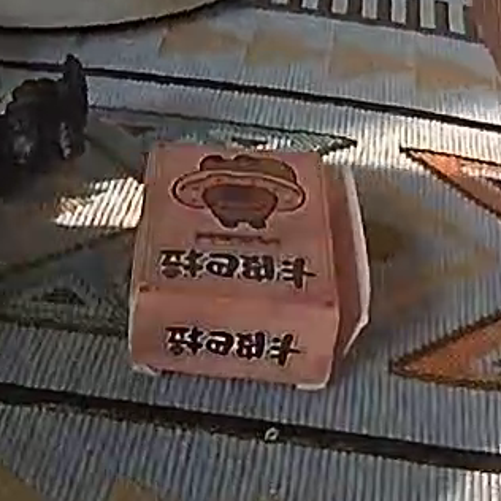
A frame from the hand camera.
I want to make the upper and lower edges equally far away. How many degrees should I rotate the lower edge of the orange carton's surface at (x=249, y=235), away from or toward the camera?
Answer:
turn it 52° away from the camera
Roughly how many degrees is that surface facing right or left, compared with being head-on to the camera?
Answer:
9° right
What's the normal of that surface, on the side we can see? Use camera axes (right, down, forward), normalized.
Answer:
(0.10, -0.77, -0.63)
